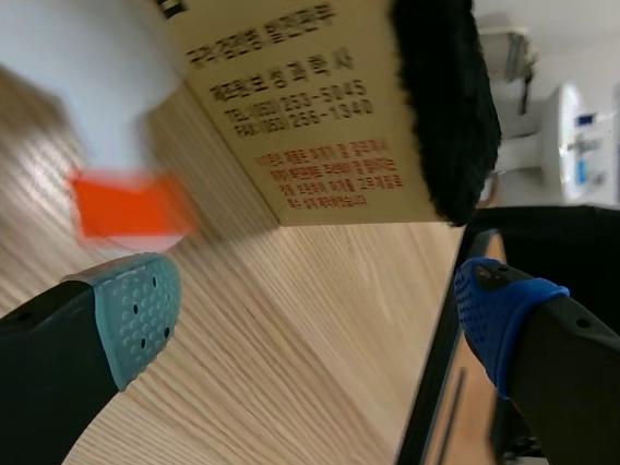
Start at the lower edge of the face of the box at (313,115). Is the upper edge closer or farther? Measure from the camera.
Closer.
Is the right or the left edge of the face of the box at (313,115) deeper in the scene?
Left.
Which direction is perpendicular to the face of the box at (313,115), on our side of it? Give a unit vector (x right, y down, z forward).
x=-0.45, y=0.70, z=-0.56
